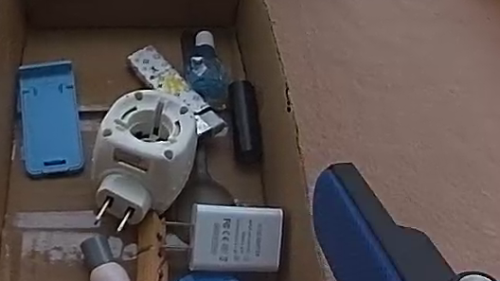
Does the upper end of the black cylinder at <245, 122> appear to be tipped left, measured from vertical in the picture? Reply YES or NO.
YES

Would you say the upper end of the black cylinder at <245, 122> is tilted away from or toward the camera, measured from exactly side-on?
Away.

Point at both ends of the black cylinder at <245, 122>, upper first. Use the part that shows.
<238, 78> and <251, 167>

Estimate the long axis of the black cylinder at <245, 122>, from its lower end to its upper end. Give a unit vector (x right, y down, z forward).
[-0.14, -0.90, 0.41]

